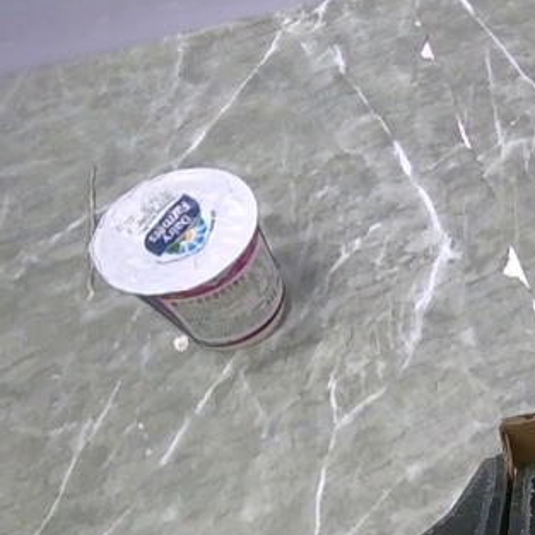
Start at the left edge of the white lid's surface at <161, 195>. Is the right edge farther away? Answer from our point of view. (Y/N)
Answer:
N
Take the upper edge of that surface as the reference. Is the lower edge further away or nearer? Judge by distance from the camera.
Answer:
Nearer
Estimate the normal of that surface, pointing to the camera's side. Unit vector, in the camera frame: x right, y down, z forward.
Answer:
[-0.40, -0.57, -0.72]
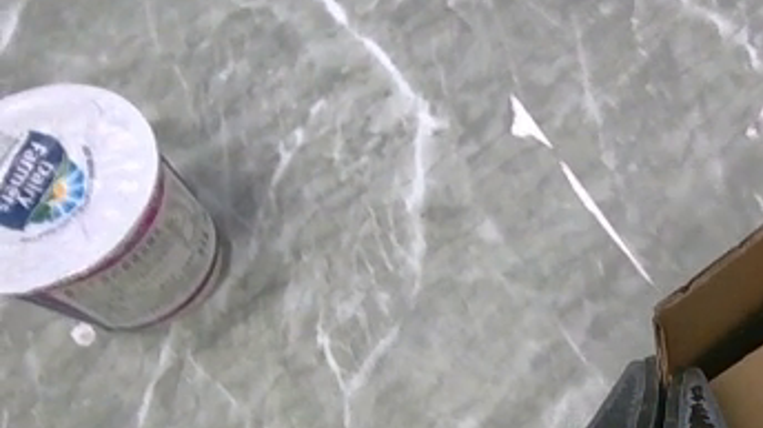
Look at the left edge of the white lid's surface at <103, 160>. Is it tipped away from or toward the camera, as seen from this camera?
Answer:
Away
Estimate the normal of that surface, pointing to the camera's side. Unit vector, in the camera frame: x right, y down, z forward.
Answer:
[-0.33, -0.42, -0.85]
